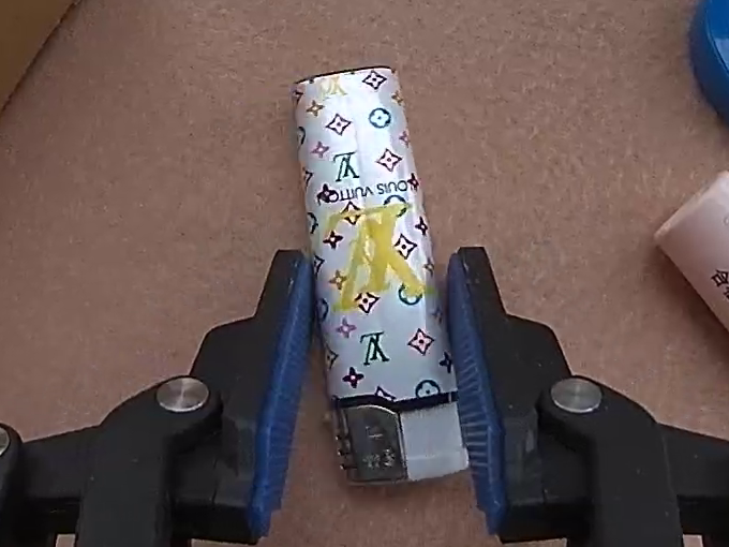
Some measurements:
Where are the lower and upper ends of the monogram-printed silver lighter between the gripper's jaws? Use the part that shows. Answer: 402,484 and 349,69
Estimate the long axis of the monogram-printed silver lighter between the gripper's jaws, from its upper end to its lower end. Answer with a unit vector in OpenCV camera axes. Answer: [0.12, 0.97, -0.21]
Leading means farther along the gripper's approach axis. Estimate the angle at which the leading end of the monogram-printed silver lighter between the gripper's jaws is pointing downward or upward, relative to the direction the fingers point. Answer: upward by 48 degrees
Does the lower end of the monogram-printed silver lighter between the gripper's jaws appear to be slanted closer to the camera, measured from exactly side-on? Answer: yes
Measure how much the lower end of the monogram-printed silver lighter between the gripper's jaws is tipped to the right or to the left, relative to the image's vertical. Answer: to the right by 7 degrees
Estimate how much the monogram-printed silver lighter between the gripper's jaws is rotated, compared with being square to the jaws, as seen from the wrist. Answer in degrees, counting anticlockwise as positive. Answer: 10
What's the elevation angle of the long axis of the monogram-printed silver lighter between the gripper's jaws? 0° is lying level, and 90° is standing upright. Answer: 0 degrees
